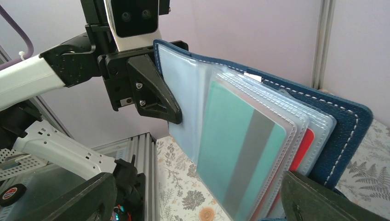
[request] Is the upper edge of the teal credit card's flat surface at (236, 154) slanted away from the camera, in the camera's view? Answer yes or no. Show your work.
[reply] Normal (right, down, forward): [-0.83, 0.24, -0.50]
Result: No
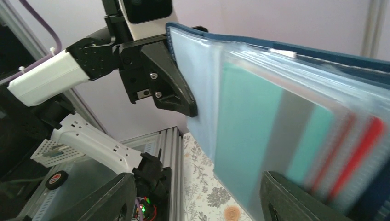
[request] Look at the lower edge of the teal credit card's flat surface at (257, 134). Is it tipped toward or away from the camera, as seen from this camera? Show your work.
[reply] Normal (right, down, forward): [-0.89, 0.26, -0.36]
Result: Away from the camera
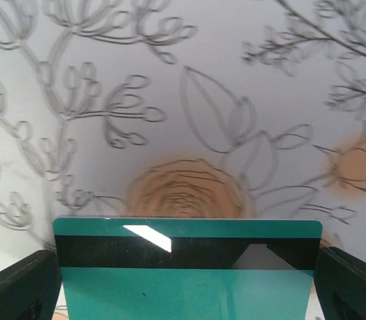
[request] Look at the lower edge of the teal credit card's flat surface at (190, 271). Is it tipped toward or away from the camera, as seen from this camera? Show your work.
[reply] Normal (right, down, forward): [-0.02, 0.32, -0.95]
Result: Away from the camera
